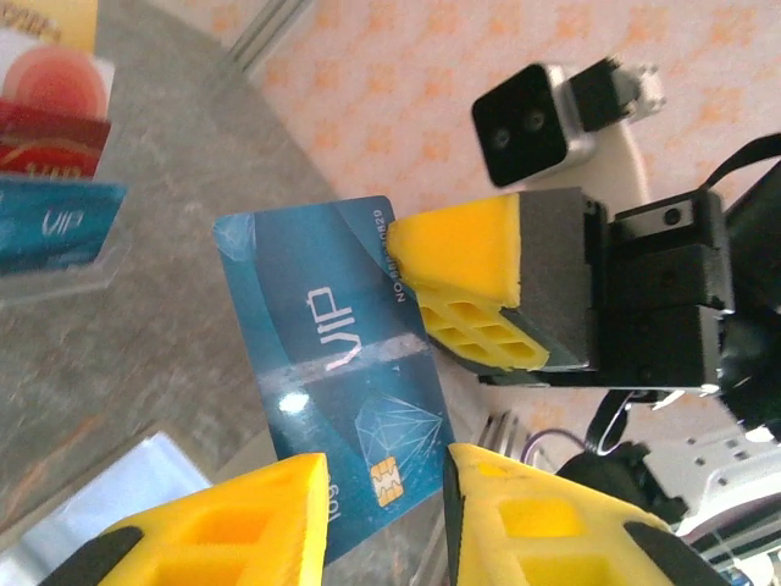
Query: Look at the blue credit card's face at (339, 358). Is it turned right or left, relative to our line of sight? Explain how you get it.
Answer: Normal (right, down, forward): (0.59, -0.14, -0.80)
Result: Right.
